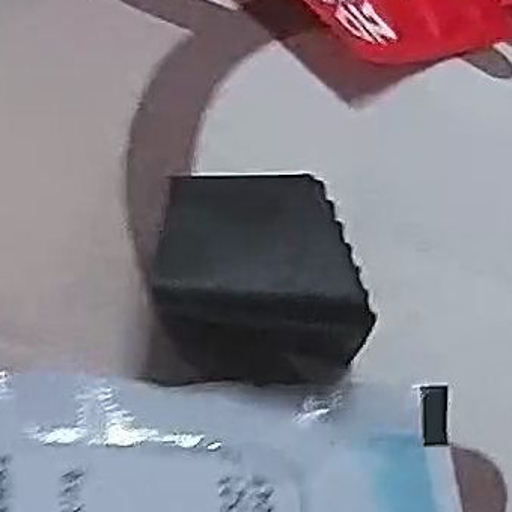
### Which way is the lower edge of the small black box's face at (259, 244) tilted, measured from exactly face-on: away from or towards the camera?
Towards.

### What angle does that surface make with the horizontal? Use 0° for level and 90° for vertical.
11°.

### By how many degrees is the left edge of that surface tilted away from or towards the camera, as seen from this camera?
Towards by 5°.

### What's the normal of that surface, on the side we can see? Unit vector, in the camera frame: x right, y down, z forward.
(0.07, -0.51, -0.86)

